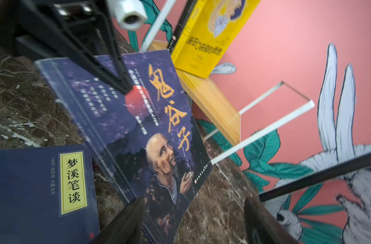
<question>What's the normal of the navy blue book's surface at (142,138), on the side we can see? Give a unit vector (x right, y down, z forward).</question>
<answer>(0.77, -0.17, -0.61)</answer>
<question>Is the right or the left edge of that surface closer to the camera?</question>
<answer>Left.</answer>
